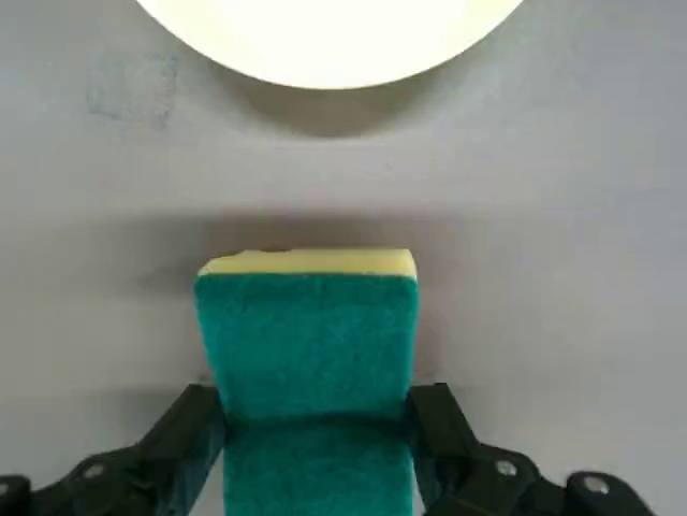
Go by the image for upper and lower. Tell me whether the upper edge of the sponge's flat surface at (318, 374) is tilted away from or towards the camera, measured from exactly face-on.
towards
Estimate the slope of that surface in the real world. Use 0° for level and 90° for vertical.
1°
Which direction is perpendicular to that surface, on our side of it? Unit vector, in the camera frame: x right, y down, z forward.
[0.02, 0.22, -0.97]
